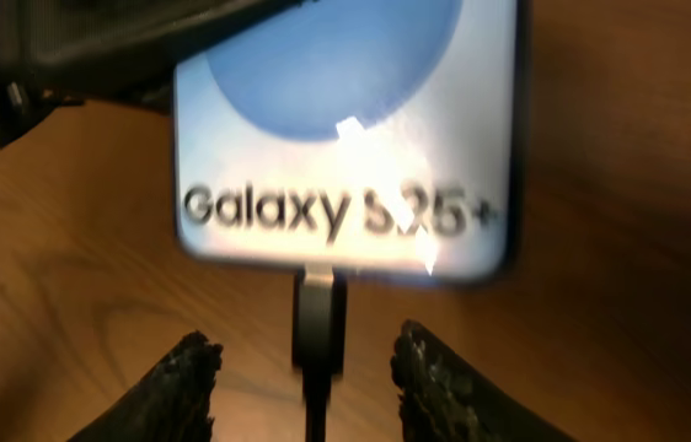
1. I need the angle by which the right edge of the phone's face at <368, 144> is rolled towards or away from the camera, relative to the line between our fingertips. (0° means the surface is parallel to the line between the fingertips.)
towards by 17°
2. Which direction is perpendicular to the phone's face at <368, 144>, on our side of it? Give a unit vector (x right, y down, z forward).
[-0.18, 0.05, -0.98]
